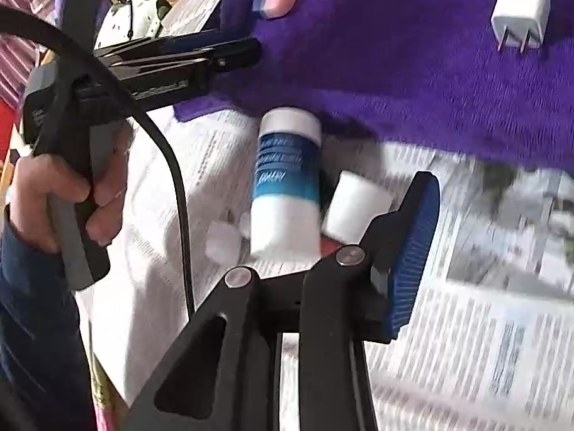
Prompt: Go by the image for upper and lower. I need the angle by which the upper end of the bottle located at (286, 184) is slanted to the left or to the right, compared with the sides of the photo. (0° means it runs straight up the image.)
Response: right by 3°

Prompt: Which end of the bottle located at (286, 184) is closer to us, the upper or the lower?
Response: lower

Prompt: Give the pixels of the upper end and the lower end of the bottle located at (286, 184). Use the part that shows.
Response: (293, 107) and (285, 262)

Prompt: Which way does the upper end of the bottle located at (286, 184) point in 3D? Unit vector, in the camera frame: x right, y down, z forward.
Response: x=0.06, y=-0.96, z=0.26

